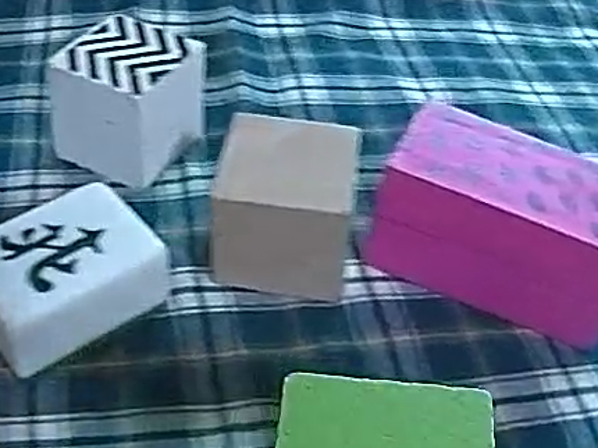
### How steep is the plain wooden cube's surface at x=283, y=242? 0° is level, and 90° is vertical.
89°

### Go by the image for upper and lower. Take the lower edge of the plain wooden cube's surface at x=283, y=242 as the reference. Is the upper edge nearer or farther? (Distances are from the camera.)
nearer

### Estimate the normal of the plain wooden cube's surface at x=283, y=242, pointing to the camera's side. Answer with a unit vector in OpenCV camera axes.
(-0.11, 0.69, -0.72)

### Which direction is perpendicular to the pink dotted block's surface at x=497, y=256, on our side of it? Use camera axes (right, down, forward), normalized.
(-0.40, 0.57, -0.72)

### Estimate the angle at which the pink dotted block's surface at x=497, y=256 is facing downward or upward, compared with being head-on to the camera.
downward by 38°

